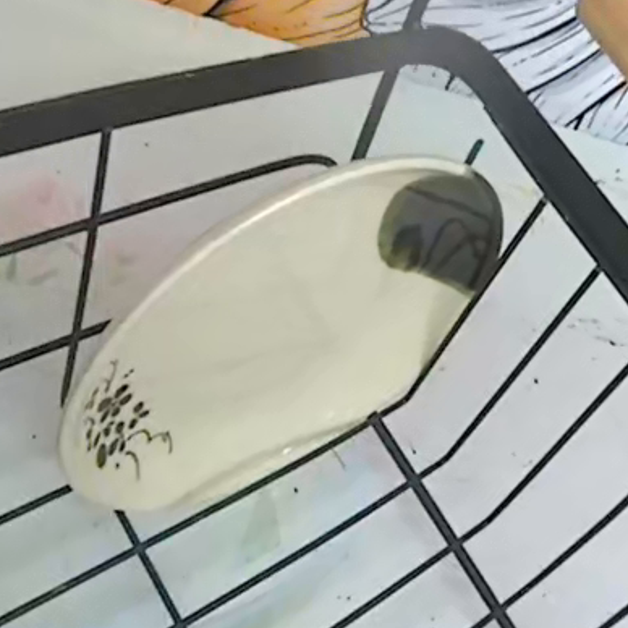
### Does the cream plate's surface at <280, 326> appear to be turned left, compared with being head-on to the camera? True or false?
false

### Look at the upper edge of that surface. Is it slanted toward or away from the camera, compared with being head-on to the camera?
toward

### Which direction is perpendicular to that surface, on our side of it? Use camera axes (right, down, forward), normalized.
(0.46, 0.75, -0.48)

